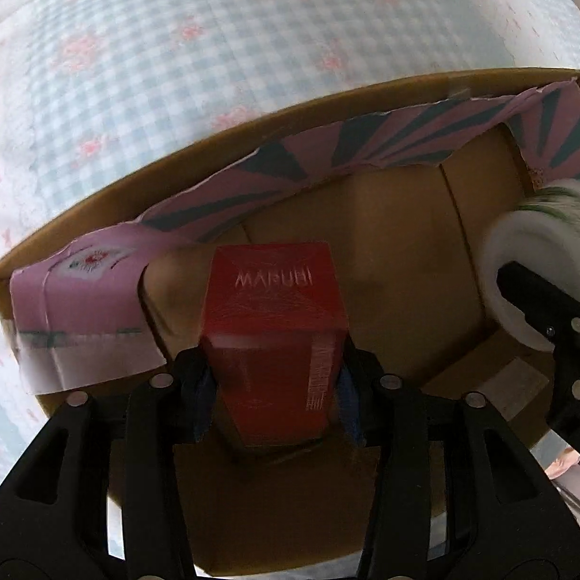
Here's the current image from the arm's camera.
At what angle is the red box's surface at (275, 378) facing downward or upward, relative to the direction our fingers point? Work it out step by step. Normal (right, down, forward): [0.04, 0.67, -0.74]
Fingers: [-0.05, -0.38, 0.92]
Result: Downward by 20°.
